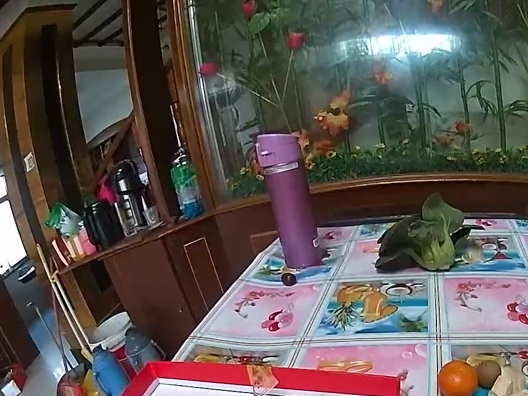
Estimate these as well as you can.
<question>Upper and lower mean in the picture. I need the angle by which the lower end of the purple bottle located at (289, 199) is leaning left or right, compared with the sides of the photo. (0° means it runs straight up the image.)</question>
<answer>Right by 12 degrees.</answer>
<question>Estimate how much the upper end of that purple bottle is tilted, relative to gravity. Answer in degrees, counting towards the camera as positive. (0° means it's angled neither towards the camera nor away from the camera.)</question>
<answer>0</answer>
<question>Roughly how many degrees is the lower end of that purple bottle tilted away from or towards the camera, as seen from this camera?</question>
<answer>Away by 10 degrees.</answer>
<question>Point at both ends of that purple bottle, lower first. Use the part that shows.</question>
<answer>(305, 268) and (275, 130)</answer>
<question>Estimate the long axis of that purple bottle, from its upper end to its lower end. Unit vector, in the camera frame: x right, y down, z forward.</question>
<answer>x=0.25, y=0.96, z=0.15</answer>
